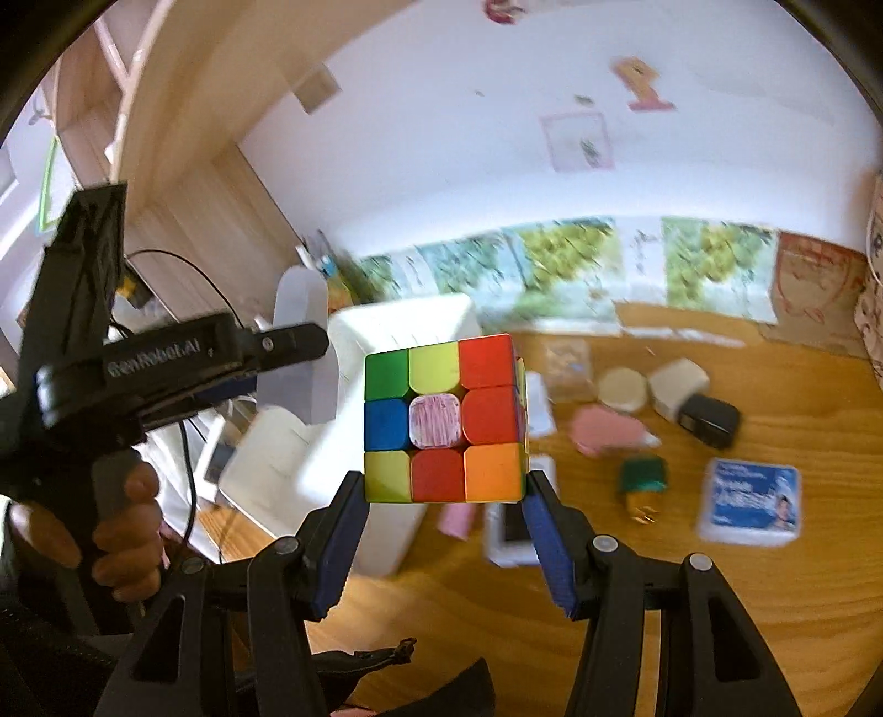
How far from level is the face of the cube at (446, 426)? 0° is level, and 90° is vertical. 31°
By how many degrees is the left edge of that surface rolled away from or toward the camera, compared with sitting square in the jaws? 17° away from the camera
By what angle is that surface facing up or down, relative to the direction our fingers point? 25° up
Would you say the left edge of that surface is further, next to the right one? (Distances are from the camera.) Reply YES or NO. YES
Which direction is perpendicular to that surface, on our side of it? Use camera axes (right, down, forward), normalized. (-0.30, -0.26, -0.92)
